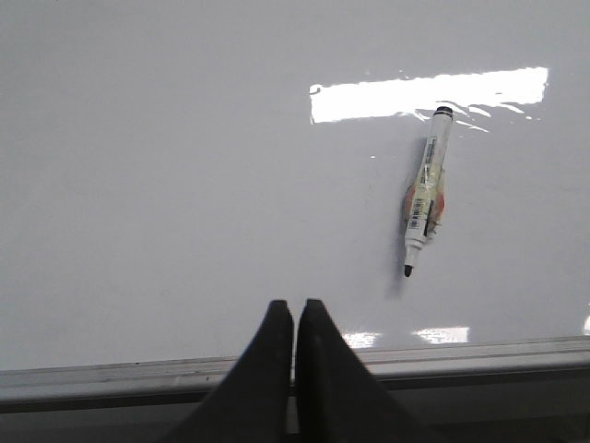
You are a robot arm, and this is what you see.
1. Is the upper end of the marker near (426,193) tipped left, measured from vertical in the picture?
no
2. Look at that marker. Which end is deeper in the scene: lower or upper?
upper
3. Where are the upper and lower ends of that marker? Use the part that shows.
(445,106) and (408,276)
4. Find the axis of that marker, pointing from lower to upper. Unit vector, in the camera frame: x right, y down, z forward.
x=0.28, y=-0.92, z=0.27
